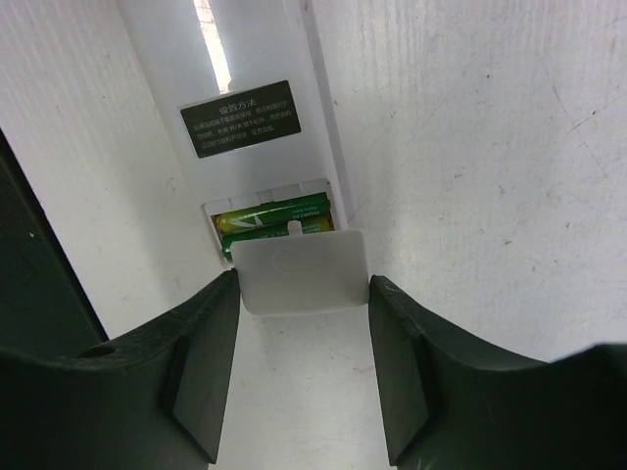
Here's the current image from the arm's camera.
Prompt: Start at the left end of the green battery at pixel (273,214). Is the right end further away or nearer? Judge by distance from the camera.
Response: nearer

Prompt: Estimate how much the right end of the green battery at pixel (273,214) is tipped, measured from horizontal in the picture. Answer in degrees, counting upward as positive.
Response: 12

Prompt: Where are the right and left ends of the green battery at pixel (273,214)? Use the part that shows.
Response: (329,201) and (216,226)

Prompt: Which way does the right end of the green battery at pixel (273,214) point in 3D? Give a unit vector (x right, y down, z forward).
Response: (0.97, -0.20, -0.13)

